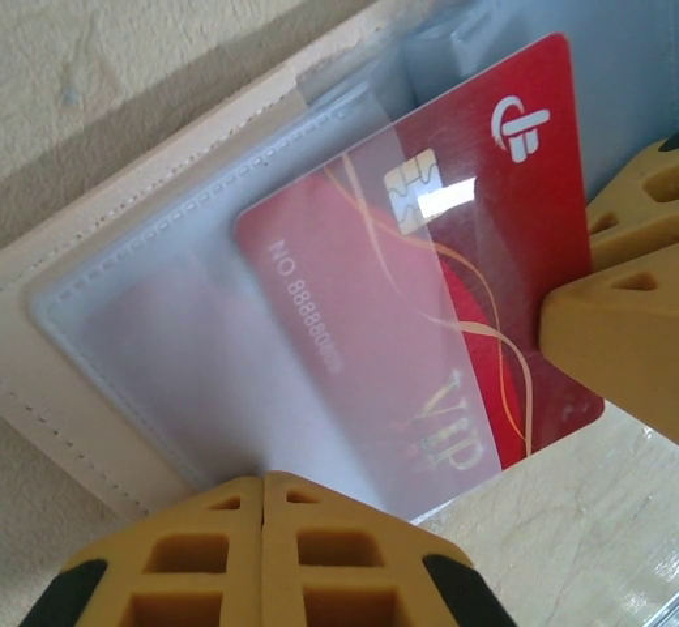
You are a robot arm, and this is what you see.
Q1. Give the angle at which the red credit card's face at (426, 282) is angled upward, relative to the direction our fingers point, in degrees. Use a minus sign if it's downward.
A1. -2

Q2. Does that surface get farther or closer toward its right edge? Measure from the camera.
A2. Farther.

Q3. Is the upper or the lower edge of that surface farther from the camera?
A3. Lower.

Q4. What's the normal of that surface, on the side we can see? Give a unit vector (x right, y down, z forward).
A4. [0.36, 0.46, -0.81]

